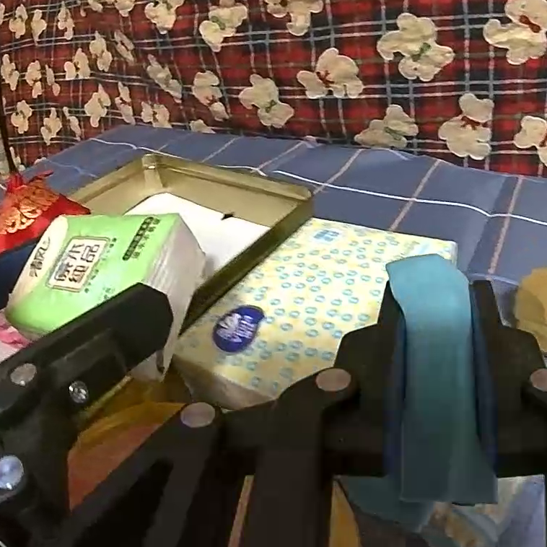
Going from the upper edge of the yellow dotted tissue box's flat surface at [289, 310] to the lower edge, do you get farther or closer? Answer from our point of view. Closer.
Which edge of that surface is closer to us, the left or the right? The right edge.
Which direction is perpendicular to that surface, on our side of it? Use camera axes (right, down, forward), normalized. [-0.19, -0.80, -0.57]
